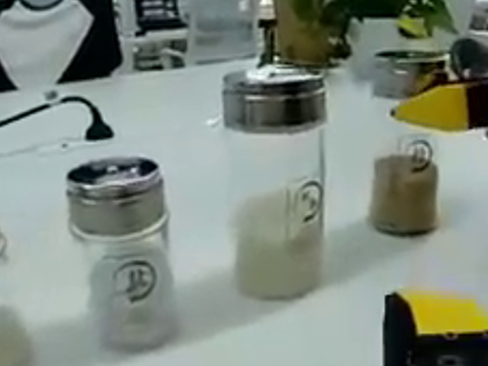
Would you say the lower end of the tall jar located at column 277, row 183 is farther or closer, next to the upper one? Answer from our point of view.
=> Farther
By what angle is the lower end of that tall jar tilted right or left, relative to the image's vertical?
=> 1 deg left
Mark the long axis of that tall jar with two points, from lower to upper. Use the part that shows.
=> column 273, row 298 and column 276, row 67
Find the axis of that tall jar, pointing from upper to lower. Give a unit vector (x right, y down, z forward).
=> x=0.02, y=0.94, z=0.33
